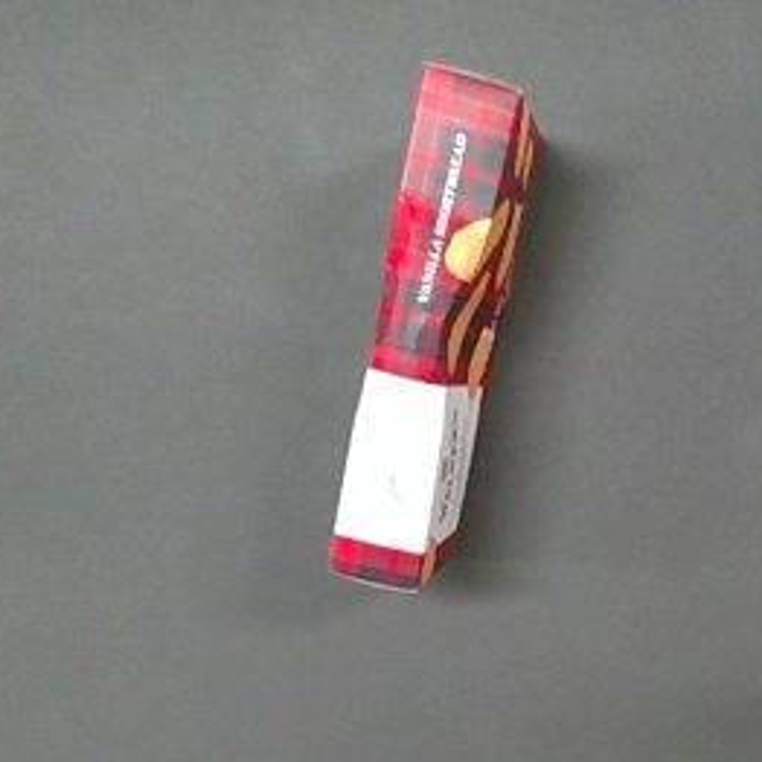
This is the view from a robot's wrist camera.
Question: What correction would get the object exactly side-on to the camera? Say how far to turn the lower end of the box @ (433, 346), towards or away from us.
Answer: Turn it towards us by 1°

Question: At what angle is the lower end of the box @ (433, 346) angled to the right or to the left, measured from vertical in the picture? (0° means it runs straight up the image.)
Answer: Left by 11°

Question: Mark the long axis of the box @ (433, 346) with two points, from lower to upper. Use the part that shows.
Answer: (386, 587) and (486, 78)

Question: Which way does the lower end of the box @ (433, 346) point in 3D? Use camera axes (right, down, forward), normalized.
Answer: [-0.21, 0.98, 0.06]

